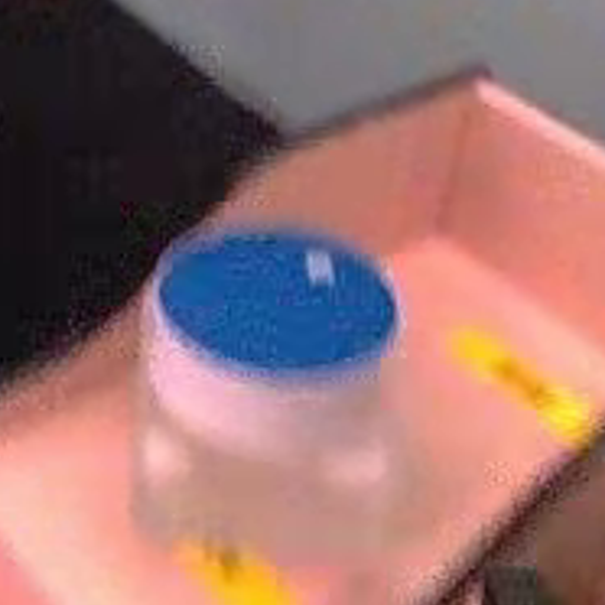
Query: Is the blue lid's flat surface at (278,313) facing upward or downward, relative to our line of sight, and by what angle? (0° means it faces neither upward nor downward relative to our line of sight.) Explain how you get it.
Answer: Normal (right, down, forward): [0.08, -0.80, -0.59]
Result: Up by 53 deg
